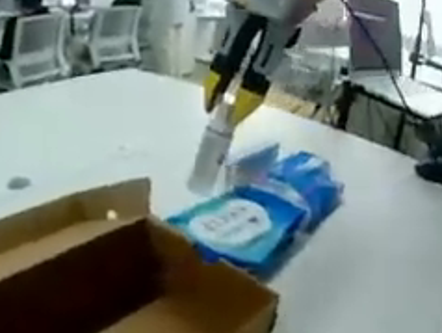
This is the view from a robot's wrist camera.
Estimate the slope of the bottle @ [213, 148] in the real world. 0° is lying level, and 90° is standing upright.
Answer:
78 deg.
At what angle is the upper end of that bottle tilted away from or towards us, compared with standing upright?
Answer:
Away by 4 deg.
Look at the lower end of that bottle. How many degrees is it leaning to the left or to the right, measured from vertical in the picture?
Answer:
Left by 17 deg.
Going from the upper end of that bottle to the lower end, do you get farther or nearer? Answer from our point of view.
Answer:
Farther.
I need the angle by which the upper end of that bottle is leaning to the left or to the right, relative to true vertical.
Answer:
Right by 11 deg.
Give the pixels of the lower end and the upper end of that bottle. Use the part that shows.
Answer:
[199, 194] and [227, 102]
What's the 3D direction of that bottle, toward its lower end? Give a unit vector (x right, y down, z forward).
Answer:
[-0.29, 0.89, 0.36]
